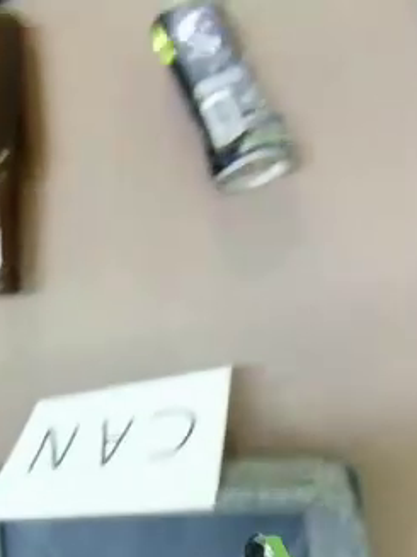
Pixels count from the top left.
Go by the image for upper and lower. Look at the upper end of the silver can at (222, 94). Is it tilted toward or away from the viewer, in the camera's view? away from the viewer
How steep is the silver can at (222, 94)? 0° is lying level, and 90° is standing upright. 2°
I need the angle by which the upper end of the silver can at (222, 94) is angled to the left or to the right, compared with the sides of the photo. 26° to the left
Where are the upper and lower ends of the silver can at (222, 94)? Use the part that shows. (177, 5) and (263, 185)
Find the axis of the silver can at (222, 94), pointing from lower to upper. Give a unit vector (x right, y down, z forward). x=-0.34, y=-0.94, z=0.11
